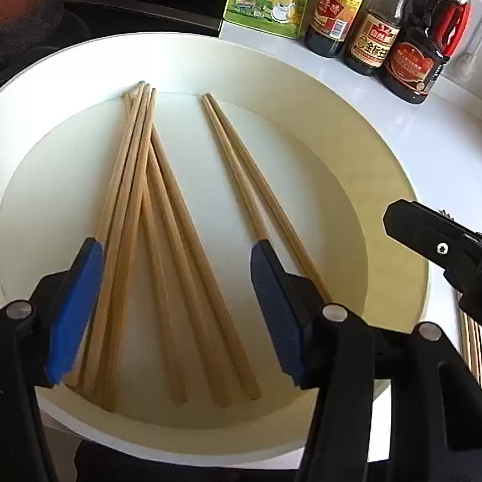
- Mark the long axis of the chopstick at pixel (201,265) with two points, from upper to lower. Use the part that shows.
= (147,129) and (257,398)
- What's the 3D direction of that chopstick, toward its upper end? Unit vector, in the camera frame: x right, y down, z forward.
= (-0.41, -0.85, 0.34)
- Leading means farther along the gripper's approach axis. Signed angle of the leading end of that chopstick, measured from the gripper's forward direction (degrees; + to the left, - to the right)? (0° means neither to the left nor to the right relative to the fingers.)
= 22
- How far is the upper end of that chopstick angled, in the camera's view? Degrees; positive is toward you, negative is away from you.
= -23
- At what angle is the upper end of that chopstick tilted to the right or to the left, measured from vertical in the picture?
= 22 deg to the left.
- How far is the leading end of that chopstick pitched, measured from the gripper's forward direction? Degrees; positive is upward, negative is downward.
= 35
